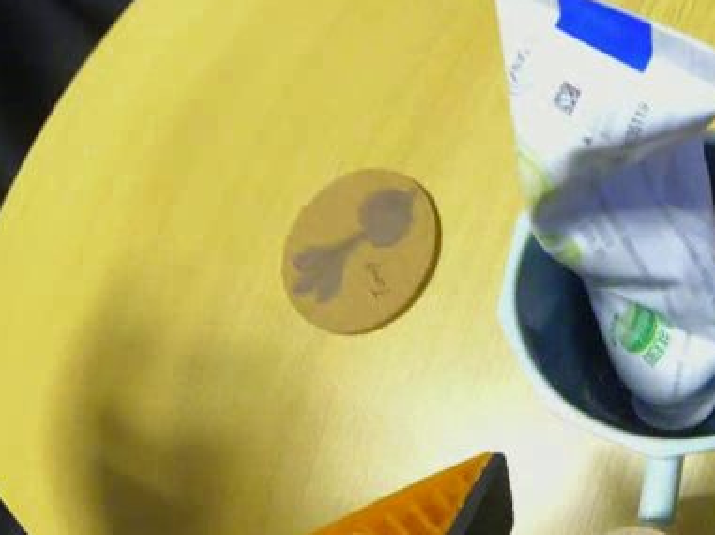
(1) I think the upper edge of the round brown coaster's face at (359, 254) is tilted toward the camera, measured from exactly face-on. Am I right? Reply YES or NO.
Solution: NO
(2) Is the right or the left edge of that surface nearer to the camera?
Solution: the right edge
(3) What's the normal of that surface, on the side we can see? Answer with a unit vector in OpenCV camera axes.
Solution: x=-0.55, y=-0.31, z=-0.78
